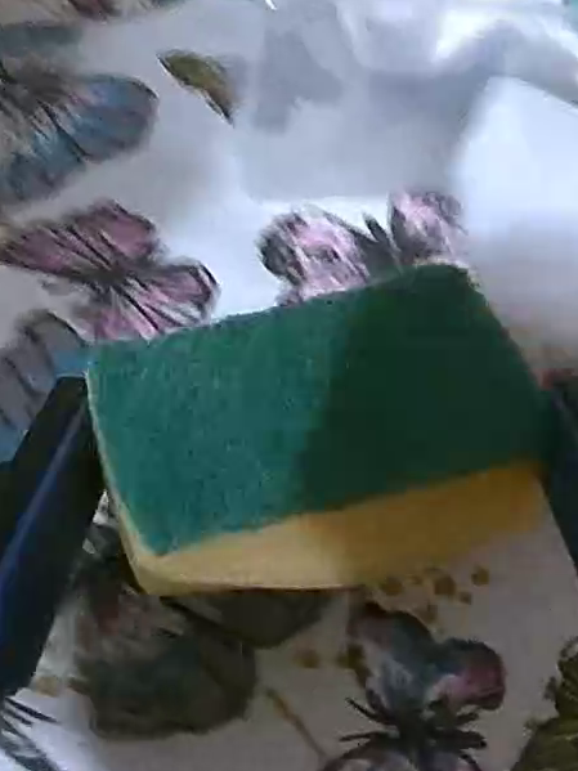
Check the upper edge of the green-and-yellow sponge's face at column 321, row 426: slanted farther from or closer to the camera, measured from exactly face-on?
Farther

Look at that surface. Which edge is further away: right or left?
The right edge

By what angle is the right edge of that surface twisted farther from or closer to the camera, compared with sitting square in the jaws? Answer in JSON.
{"direction": "farther", "degrees": 7}

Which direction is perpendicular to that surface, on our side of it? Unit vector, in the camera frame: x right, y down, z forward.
[0.10, -0.51, -0.85]

